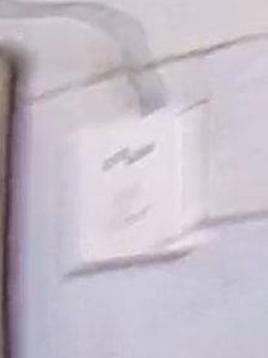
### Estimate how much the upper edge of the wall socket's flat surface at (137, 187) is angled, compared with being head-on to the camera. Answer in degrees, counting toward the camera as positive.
-8

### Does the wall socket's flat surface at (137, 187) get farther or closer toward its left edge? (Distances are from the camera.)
Farther.

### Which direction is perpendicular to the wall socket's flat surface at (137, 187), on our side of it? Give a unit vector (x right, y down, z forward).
(-0.57, -0.12, -0.81)

